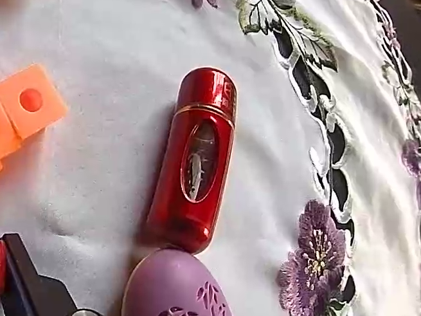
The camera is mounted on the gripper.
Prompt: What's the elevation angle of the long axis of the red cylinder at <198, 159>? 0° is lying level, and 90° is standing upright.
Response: 0 degrees

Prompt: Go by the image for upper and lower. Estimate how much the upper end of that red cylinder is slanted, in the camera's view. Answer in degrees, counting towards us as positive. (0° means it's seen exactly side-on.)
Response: -32

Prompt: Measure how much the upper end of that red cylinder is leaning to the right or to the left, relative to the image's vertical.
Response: 11 degrees right

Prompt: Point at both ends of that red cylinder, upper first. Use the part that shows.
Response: <211, 68> and <175, 248>

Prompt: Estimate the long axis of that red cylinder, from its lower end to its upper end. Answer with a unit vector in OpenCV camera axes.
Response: x=0.16, y=-0.85, z=0.51

